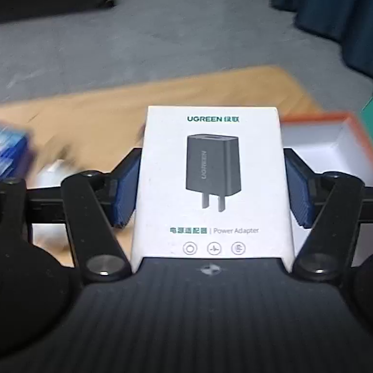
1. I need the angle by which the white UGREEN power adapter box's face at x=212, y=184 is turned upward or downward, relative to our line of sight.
28 deg up
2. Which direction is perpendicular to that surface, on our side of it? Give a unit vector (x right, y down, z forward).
(-0.05, -0.47, -0.88)
